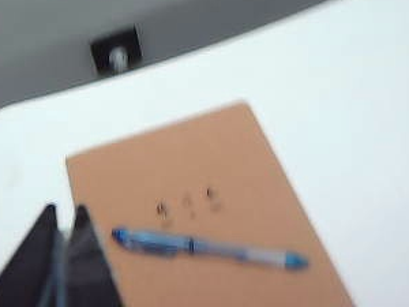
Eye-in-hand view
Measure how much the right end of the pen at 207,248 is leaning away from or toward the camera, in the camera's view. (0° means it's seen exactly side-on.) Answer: 4° toward
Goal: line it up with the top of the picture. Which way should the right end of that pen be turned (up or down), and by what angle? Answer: turn it 7° up
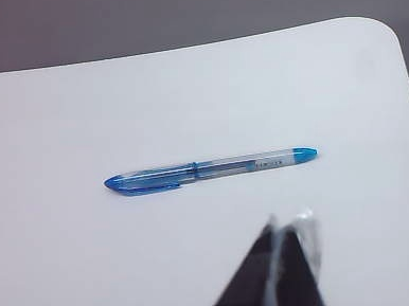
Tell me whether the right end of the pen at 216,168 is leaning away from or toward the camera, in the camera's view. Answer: toward
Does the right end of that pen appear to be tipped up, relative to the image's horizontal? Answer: yes
